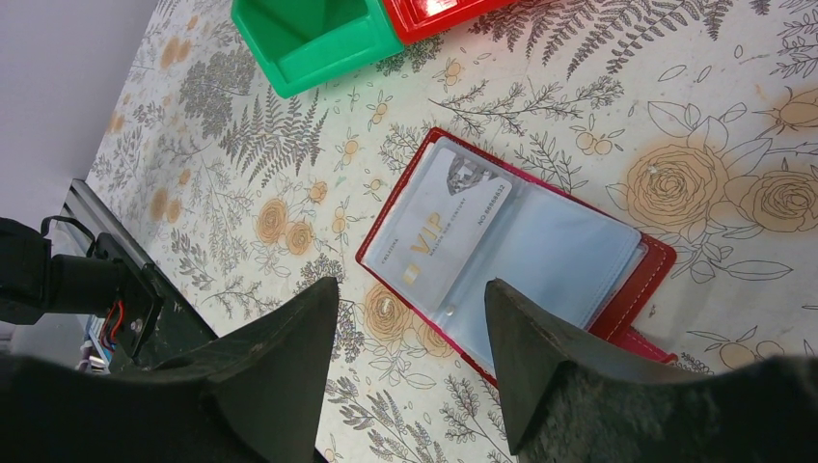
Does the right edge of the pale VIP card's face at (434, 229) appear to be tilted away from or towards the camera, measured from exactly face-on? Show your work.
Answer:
Normal (right, down, forward): (-0.55, -0.18, -0.82)
Result: Towards.
